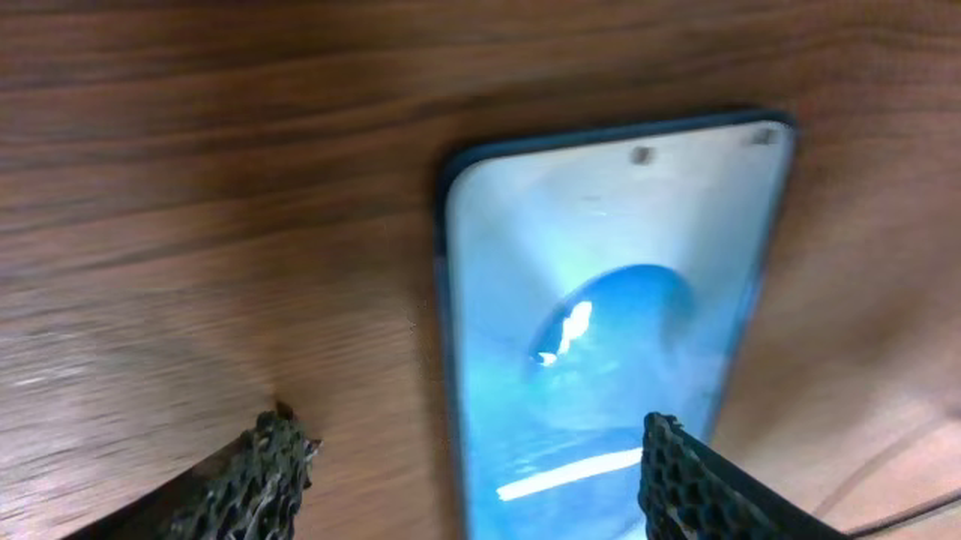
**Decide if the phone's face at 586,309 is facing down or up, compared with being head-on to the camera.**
down

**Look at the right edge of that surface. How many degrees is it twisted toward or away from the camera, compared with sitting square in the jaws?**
away from the camera by 20°

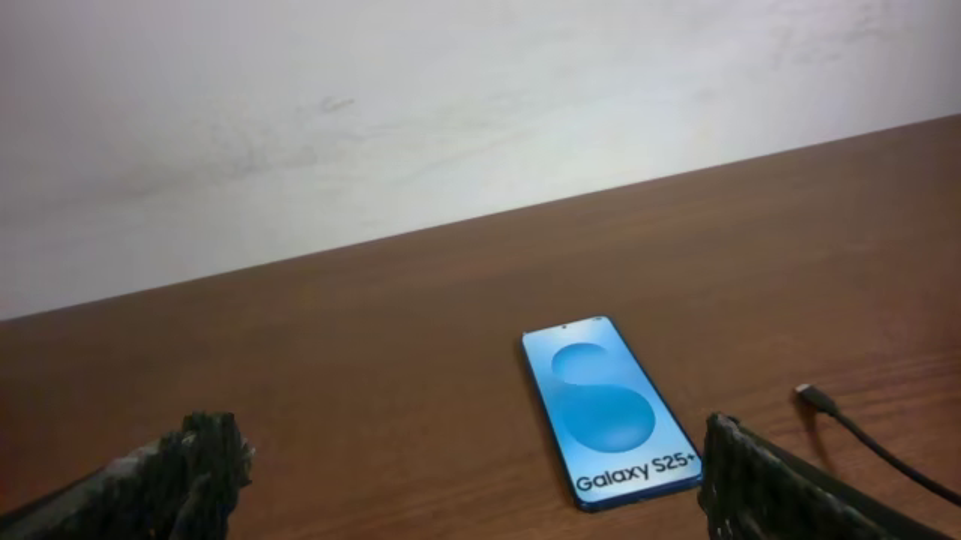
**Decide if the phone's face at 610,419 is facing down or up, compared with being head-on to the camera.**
up

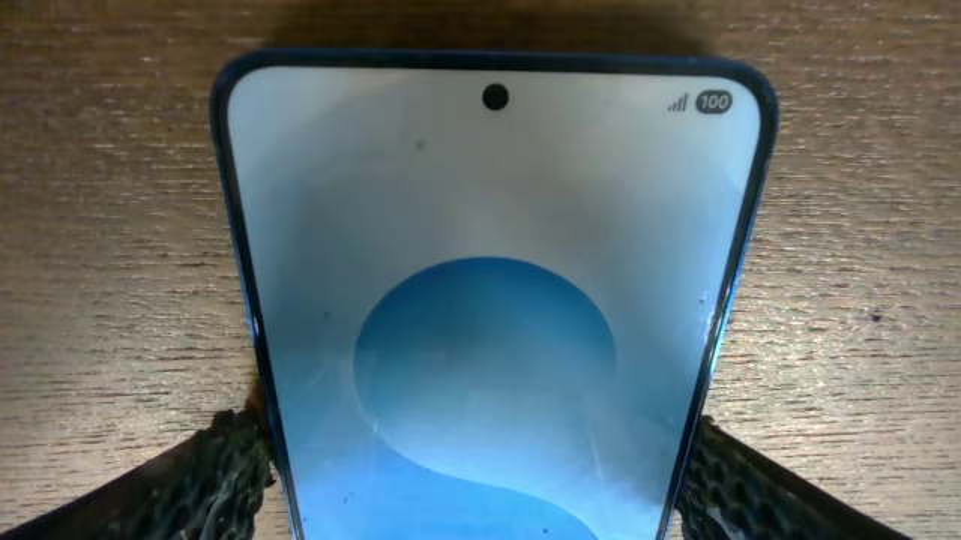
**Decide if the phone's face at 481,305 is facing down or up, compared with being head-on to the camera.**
down

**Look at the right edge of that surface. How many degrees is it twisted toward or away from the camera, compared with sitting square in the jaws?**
0°

